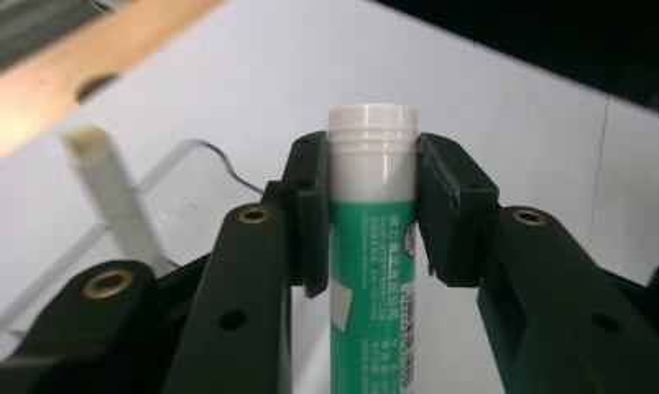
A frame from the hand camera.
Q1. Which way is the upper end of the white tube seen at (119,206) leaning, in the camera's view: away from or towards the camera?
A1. Towards the camera.

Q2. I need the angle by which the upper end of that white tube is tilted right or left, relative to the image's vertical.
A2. Left by 30 degrees.

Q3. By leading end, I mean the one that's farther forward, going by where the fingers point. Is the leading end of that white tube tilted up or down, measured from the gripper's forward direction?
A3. Down.

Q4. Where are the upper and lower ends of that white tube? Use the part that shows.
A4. (75,129) and (159,276)

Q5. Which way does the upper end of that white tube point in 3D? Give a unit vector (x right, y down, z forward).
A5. [-0.16, -0.84, -0.52]

